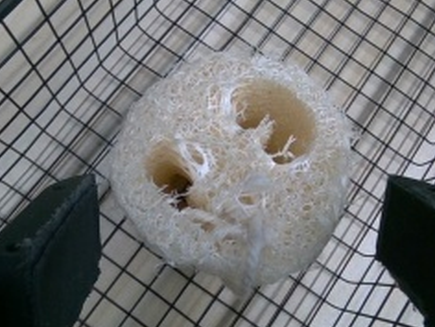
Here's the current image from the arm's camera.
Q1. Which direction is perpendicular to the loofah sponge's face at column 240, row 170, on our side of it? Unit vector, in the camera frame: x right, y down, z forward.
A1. x=0.03, y=-0.40, z=-0.92

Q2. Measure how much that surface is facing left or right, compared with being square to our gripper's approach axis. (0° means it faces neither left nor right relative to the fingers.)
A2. 0 degrees

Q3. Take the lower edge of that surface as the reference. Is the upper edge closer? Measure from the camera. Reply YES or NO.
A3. NO

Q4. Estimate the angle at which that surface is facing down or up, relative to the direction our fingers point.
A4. 40 degrees up

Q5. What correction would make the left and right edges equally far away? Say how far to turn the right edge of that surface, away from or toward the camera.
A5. turn it 5 degrees toward the camera

